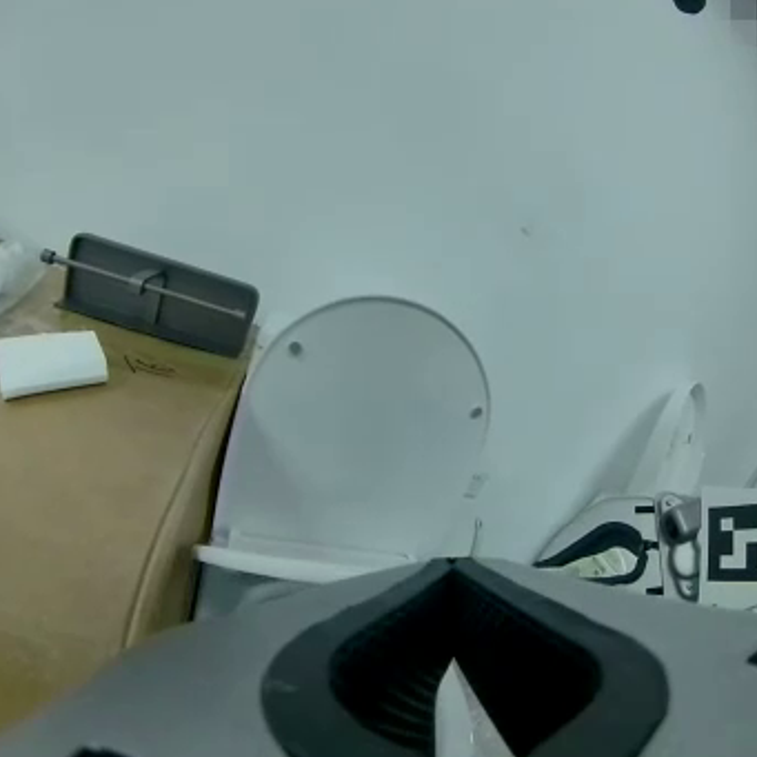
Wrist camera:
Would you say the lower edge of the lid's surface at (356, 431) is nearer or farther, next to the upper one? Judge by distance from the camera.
farther
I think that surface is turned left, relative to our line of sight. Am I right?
no
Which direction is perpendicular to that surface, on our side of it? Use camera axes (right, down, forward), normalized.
x=0.21, y=0.29, z=-0.93
